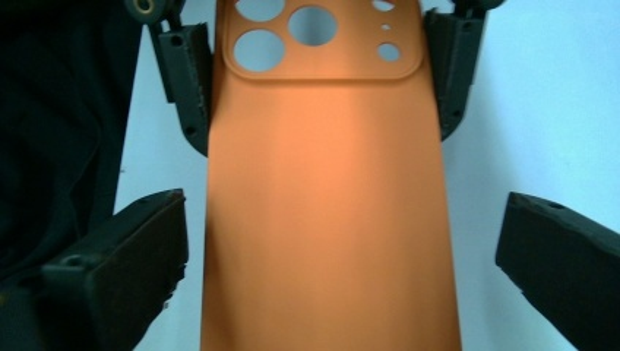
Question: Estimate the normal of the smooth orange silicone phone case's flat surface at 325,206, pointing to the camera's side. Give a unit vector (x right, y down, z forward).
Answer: x=0.04, y=-0.23, z=-0.97

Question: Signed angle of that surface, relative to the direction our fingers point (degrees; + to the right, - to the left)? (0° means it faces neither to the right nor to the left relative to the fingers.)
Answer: 2

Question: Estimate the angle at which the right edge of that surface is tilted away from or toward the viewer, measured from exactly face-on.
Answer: Away from the viewer by 5°.

